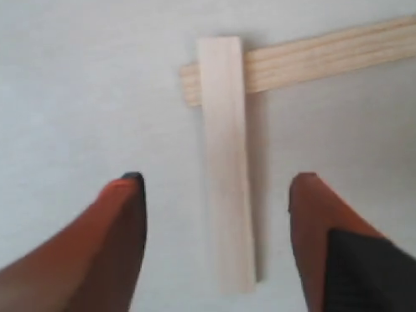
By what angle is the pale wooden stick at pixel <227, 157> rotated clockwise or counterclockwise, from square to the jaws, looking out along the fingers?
counterclockwise by 4 degrees
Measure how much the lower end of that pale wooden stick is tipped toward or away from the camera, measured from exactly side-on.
away by 10 degrees
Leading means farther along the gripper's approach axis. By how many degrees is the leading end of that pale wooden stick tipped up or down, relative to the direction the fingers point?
up by 70 degrees
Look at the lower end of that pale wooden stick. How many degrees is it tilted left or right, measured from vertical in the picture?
right by 4 degrees
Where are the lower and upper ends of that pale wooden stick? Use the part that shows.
<236, 292> and <219, 37>
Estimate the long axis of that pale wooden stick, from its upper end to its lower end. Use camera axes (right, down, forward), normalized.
x=0.07, y=0.99, z=0.16
